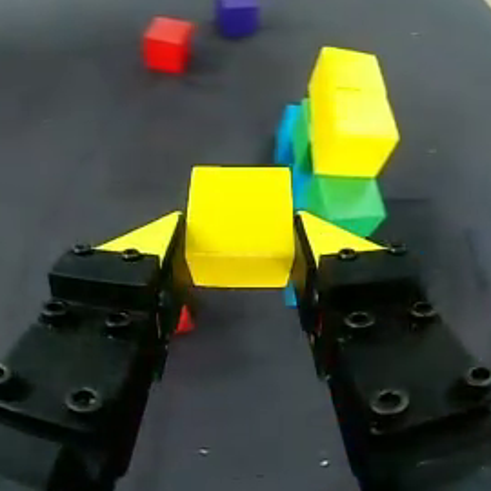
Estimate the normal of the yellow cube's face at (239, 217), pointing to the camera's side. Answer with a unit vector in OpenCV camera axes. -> [0.03, -0.41, -0.91]
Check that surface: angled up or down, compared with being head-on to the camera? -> up
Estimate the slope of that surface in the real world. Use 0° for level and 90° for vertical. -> 5°
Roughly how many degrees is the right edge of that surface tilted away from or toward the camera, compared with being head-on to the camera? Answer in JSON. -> {"direction": "away", "degrees": 1}
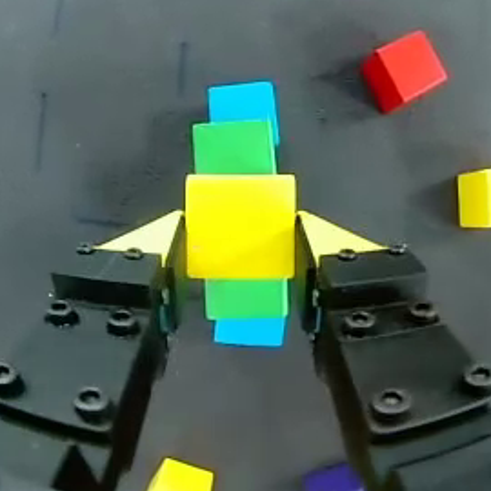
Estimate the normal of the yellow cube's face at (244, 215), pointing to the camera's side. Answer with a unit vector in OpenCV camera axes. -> [0.01, -0.20, -0.98]
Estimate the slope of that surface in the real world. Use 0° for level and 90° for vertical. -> 19°
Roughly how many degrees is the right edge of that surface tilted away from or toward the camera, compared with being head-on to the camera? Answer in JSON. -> {"direction": "away", "degrees": 1}
